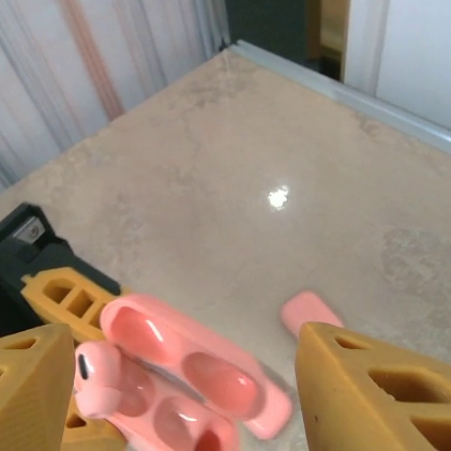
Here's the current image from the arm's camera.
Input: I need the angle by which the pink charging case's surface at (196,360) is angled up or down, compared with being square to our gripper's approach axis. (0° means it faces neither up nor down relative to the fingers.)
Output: up by 14 deg
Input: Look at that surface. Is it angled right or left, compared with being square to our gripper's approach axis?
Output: left
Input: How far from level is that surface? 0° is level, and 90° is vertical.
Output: 52 deg
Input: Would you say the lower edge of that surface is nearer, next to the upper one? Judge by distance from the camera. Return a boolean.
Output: false
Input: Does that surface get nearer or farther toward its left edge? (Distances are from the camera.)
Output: farther
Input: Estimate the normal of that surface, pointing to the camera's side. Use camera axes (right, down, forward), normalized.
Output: [-0.24, 0.28, -0.93]
